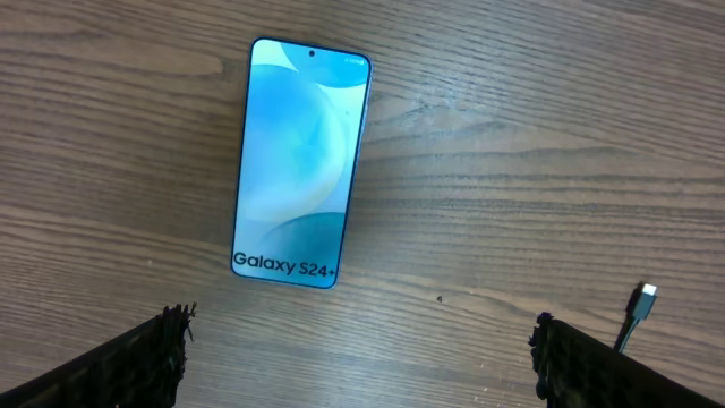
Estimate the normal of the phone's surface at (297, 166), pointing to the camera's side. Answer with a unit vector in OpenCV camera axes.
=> x=0.01, y=0.23, z=-0.97
